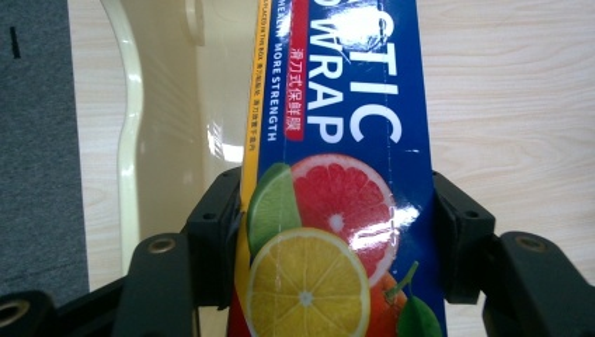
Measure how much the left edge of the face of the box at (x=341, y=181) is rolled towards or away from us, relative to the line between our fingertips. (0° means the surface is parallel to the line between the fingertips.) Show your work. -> Normal (right, down, forward): (0.04, -0.30, -0.95)
Line between the fingertips: (1.00, 0.00, 0.00)
Result: 2° towards
